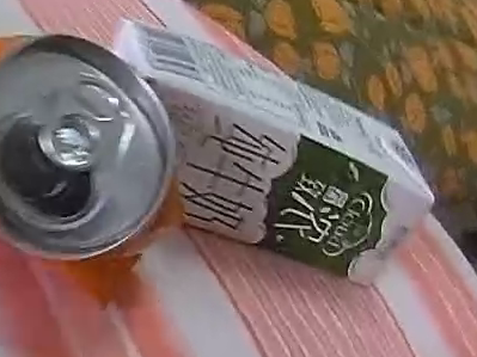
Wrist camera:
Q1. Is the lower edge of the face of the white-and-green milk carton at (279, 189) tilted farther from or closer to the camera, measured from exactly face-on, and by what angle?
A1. 38 degrees farther.

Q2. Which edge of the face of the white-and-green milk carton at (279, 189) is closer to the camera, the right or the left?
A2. Left.

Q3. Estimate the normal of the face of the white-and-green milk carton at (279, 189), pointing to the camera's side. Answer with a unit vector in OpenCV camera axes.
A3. (0.25, 0.58, -0.78)

